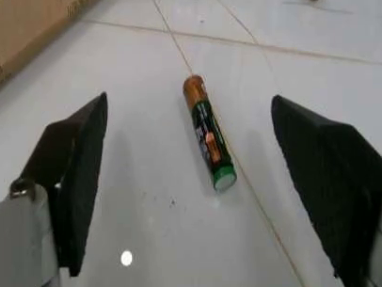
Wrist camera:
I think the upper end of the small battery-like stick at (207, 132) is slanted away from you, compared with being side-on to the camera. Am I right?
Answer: Yes.
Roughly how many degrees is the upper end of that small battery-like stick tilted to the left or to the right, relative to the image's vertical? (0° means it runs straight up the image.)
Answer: 18° to the left.
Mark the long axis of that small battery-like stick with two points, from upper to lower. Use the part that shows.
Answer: (189, 77) and (226, 188)
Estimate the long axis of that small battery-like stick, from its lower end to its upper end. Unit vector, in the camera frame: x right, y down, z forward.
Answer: [-0.32, -0.81, 0.50]
